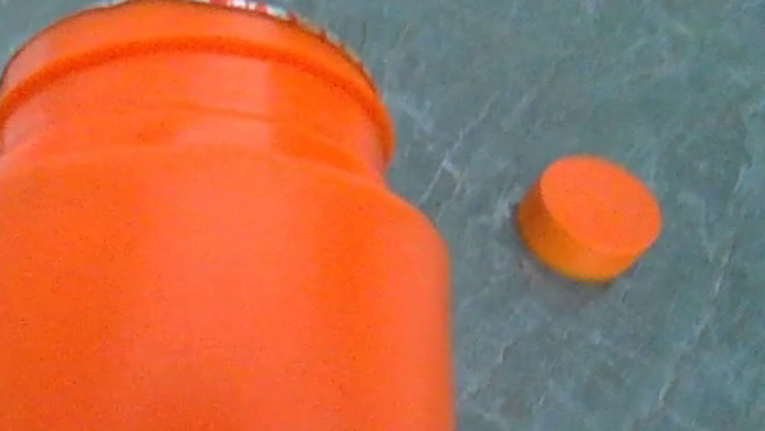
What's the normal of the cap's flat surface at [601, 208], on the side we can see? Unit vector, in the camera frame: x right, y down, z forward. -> (0.34, -0.66, -0.67)
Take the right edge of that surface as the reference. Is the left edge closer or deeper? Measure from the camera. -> closer
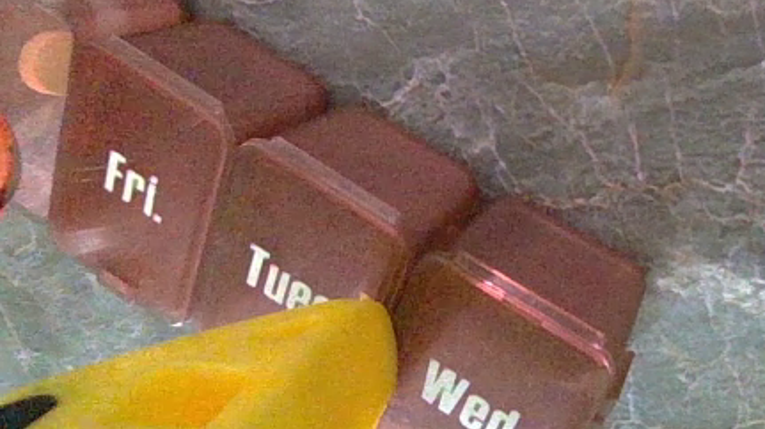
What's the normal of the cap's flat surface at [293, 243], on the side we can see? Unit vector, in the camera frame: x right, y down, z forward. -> (-0.55, 0.41, -0.73)
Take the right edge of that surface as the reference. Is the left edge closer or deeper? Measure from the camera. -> deeper
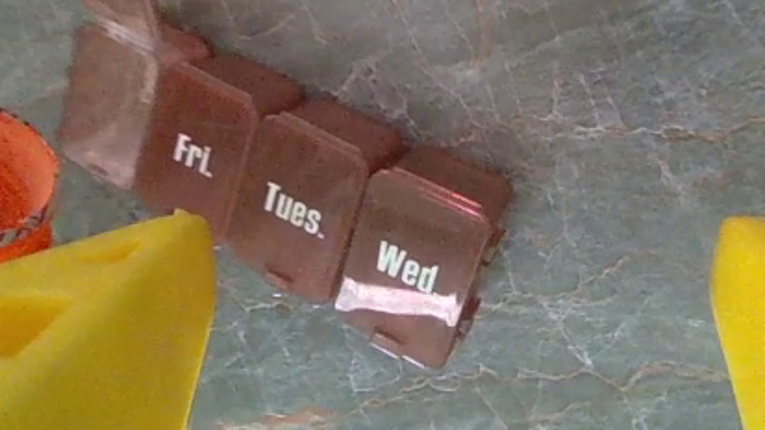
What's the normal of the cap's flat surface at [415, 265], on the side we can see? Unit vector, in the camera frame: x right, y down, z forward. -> (-0.44, 0.38, -0.81)
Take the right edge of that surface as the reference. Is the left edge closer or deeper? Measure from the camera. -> deeper
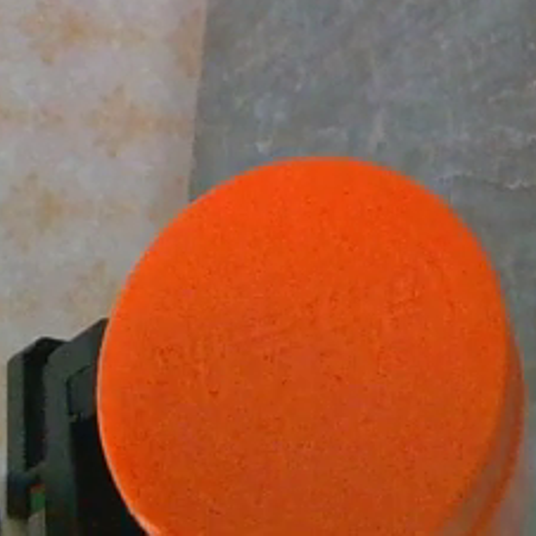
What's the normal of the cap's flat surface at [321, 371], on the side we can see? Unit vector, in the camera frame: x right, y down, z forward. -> (-0.22, -0.35, -0.91)
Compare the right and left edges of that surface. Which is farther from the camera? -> left
